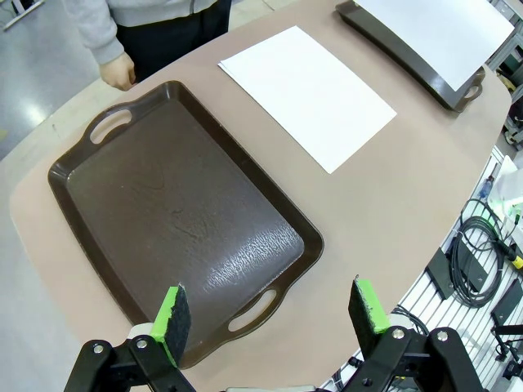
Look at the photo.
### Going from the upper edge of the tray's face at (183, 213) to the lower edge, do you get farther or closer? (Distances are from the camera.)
closer

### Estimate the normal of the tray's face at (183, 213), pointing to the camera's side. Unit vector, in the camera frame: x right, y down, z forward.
x=0.10, y=-0.31, z=-0.95

